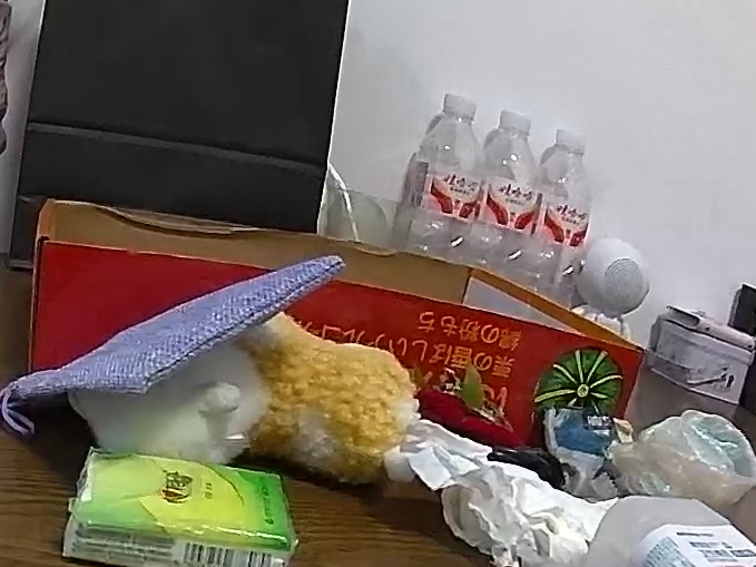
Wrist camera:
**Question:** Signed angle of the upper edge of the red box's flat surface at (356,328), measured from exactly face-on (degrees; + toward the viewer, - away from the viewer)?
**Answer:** 18

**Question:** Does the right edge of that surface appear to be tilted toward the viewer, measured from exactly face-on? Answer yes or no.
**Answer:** No

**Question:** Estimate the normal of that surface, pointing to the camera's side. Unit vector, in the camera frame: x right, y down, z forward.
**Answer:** (0.33, 0.24, -0.91)

